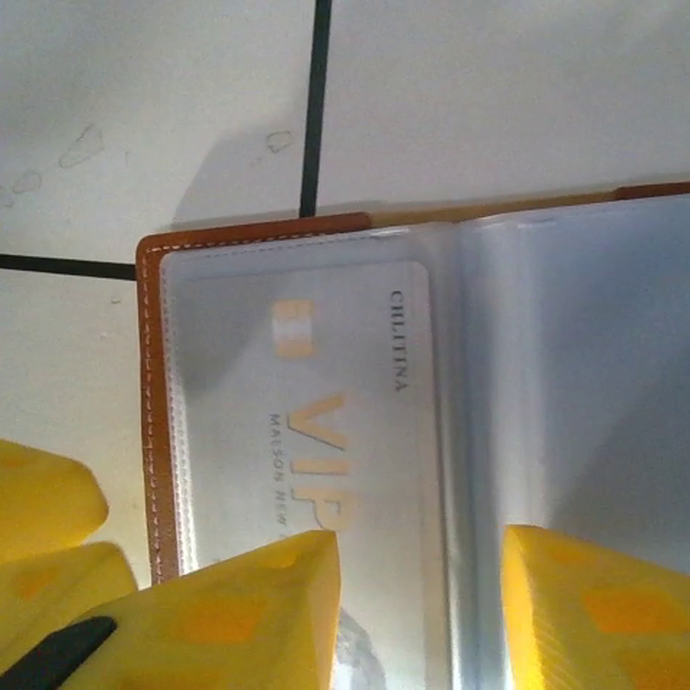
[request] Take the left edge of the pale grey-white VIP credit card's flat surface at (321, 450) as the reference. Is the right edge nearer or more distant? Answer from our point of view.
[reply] Nearer
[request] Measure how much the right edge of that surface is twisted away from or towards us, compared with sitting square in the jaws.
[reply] 20 degrees towards us
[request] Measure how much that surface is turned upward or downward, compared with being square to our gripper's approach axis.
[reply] 25 degrees upward
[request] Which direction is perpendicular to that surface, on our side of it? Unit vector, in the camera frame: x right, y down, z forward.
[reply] [-0.45, 0.03, -0.89]
